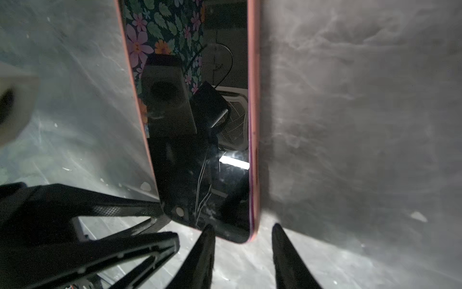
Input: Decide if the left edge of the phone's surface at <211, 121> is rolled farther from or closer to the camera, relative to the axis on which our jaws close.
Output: Farther
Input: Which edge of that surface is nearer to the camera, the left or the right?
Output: Right
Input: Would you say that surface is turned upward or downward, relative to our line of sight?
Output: Down
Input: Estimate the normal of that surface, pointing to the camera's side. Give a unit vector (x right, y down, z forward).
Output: [-0.34, 0.27, -0.90]
